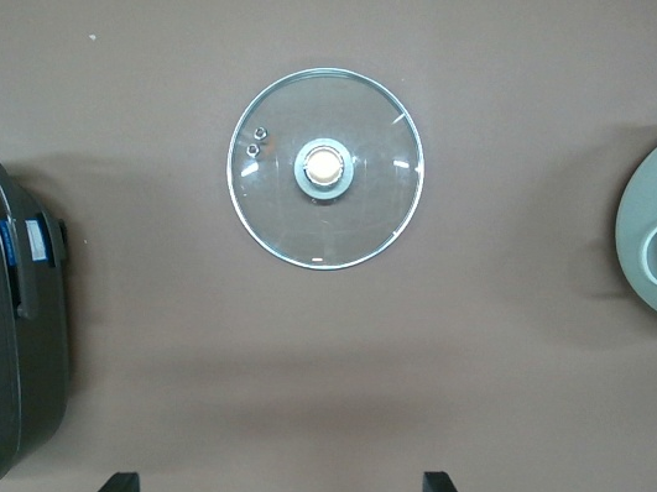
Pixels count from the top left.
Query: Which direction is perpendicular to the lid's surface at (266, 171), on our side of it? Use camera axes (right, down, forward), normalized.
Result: x=0.02, y=0.03, z=-1.00
